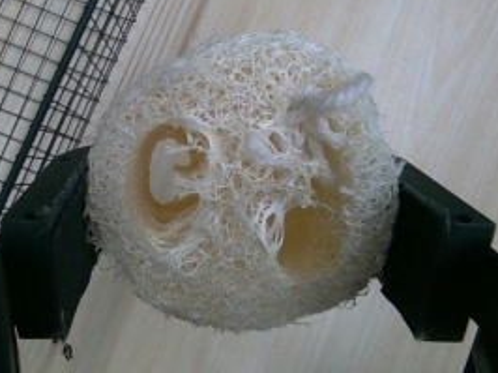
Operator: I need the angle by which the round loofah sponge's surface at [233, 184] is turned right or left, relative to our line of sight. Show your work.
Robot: Normal (right, down, forward): (0.07, 0.25, -0.97)
Result: right by 2 deg
